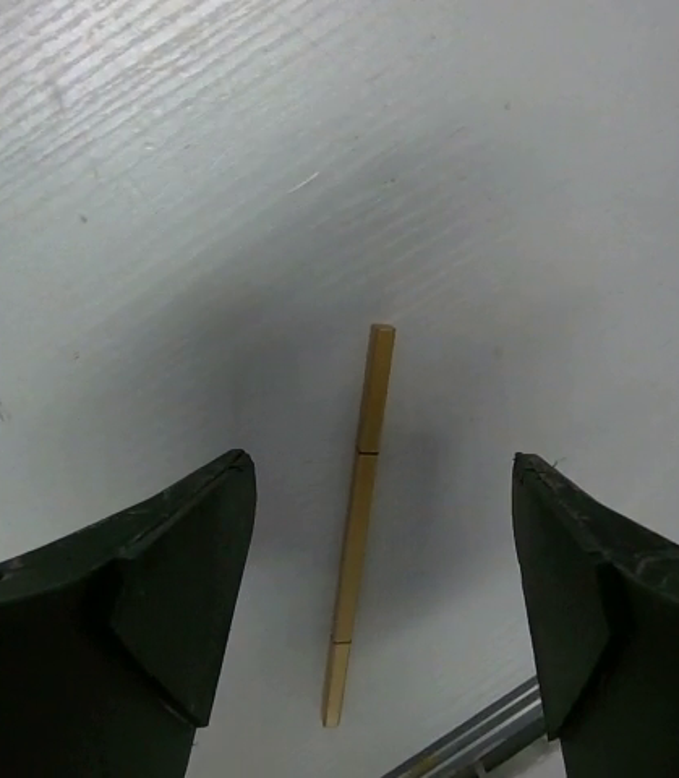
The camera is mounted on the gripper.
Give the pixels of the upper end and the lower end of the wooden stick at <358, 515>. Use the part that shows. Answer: <384, 325> and <330, 727>
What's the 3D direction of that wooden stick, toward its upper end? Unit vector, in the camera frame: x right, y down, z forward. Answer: [0.11, -0.94, -0.33]
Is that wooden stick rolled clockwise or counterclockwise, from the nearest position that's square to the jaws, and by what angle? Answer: CW by 10°
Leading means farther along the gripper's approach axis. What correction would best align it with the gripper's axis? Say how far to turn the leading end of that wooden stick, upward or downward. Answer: turn it down by 58°
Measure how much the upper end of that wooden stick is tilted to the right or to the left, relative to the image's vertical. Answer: right by 8°
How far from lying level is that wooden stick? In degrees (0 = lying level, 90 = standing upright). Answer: 0°
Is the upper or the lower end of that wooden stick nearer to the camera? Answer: upper
